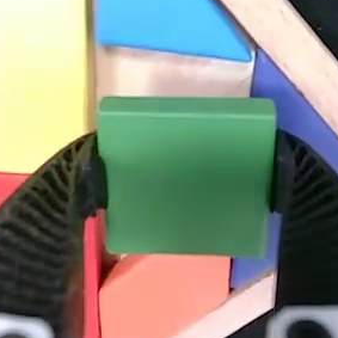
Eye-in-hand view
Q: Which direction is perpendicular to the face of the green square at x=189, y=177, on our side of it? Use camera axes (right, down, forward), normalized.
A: [-0.10, 0.53, -0.85]
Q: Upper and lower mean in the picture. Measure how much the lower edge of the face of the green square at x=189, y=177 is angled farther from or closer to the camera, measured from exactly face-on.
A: 33° farther from the camera.
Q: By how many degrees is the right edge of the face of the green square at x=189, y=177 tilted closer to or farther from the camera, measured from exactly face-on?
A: 4° closer to the camera.
